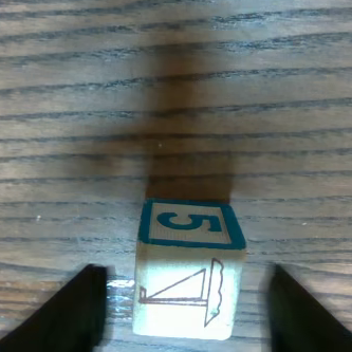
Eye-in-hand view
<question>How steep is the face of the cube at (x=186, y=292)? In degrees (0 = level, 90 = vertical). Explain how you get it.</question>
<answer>Normal (right, down, forward): (0.02, 0.24, -0.97)
Up: (0.00, 0.34, -0.94)
Result: 6 deg</answer>
